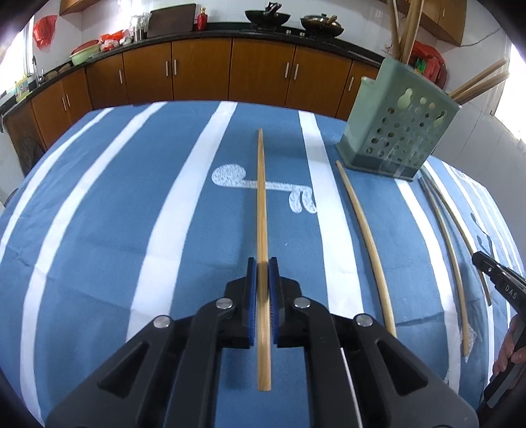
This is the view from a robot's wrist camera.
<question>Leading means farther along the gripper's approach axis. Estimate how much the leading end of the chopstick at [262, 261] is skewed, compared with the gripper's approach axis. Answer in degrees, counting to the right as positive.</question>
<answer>-1</answer>
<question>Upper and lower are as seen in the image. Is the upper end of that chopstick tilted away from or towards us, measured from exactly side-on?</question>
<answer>away</answer>
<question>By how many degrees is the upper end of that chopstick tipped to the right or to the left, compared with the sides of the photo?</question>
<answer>1° left</answer>
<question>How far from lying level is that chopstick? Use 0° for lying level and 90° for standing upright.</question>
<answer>3°</answer>
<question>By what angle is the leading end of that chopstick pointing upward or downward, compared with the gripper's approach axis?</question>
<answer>34° up</answer>
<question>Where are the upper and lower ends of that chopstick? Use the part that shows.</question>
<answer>[260, 128] and [265, 391]</answer>
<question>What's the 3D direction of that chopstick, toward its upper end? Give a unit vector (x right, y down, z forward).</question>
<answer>(-0.02, -0.76, 0.65)</answer>
